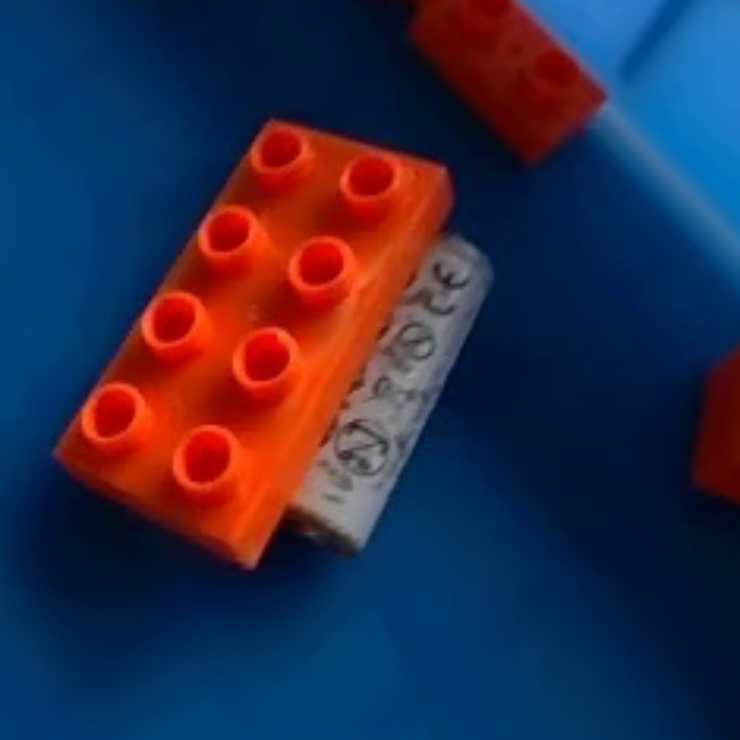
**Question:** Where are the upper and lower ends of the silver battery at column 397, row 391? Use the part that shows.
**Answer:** column 470, row 243 and column 322, row 542

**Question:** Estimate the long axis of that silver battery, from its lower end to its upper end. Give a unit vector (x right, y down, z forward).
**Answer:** x=0.43, y=-0.82, z=0.38

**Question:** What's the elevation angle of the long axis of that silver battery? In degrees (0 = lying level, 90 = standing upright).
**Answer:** 3°

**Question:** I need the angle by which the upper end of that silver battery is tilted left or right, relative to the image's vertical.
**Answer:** 26° right

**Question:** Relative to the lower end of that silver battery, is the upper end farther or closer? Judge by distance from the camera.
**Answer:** farther

